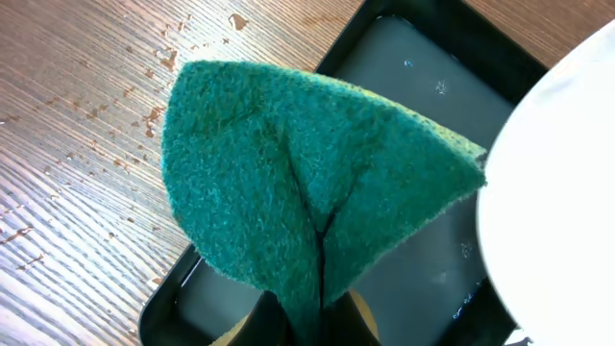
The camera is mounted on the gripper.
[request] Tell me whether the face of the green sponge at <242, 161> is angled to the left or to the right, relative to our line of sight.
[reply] to the left
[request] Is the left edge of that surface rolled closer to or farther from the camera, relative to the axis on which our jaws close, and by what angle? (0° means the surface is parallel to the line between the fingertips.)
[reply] 5° farther from the camera
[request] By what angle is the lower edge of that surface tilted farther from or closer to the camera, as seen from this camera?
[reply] 2° farther from the camera
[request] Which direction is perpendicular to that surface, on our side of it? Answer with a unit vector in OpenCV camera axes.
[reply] (-0.09, 0.07, -0.99)
